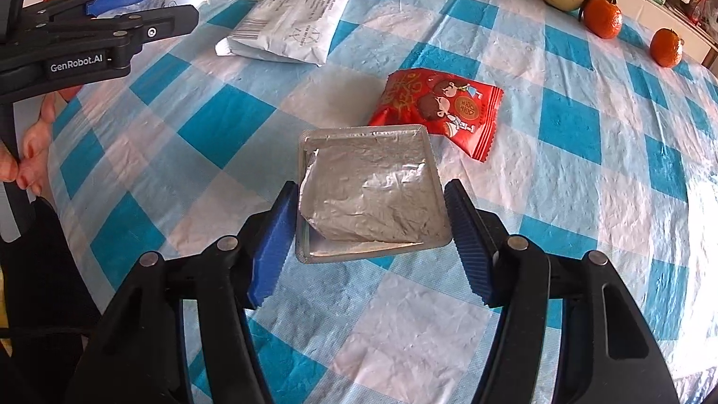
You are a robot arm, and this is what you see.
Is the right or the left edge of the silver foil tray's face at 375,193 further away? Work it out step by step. Normal (right, down, forward): (0.12, -0.38, -0.92)
Result: Right
